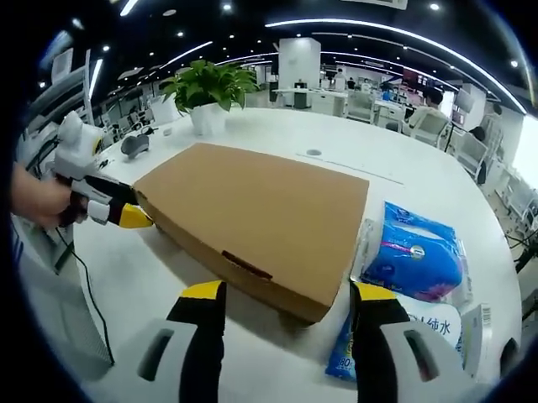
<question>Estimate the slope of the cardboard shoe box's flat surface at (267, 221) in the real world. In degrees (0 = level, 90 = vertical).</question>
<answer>2°</answer>
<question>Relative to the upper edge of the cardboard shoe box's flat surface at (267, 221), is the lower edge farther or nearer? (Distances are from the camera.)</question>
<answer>Nearer</answer>
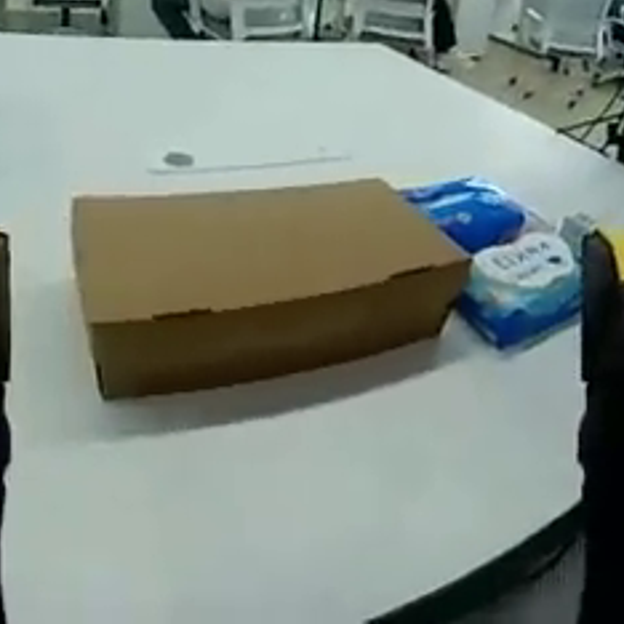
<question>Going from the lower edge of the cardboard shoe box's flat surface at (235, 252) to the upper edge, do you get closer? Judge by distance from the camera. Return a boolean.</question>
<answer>False</answer>
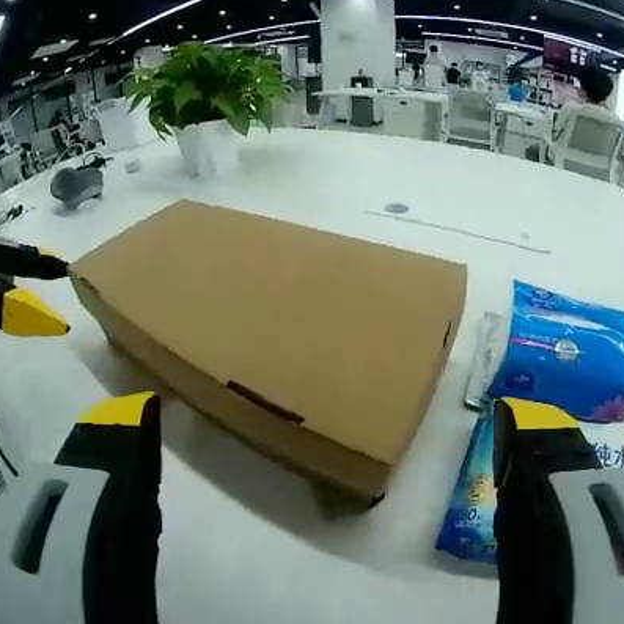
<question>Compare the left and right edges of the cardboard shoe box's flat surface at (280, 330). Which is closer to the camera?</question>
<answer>The right edge</answer>
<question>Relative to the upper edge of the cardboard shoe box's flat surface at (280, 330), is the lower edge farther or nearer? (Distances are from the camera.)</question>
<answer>Nearer</answer>
